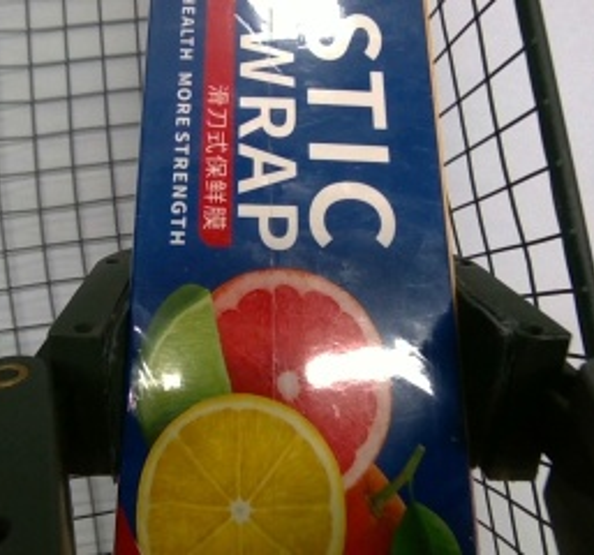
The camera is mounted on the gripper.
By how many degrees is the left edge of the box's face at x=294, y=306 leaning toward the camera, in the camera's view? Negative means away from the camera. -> 8
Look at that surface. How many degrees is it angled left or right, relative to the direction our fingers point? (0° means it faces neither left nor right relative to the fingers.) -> Right by 1 degree.
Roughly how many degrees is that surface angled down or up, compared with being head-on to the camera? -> Up by 10 degrees.
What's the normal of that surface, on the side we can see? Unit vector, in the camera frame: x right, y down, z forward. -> x=0.14, y=-0.23, z=-0.96
